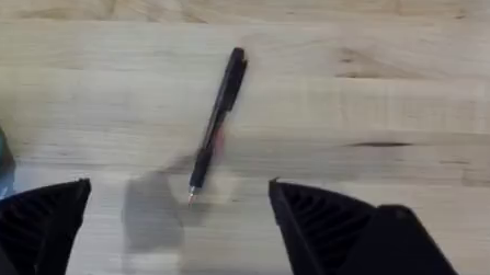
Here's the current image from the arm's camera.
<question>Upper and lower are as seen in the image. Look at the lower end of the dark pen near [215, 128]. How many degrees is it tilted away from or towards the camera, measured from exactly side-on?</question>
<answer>7 deg towards</answer>
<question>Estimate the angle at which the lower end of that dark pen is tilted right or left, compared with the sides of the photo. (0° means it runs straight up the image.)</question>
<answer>20 deg left</answer>
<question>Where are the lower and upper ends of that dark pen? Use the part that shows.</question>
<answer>[188, 203] and [243, 49]</answer>
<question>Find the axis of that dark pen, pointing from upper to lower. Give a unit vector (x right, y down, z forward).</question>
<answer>x=-0.32, y=0.94, z=-0.13</answer>
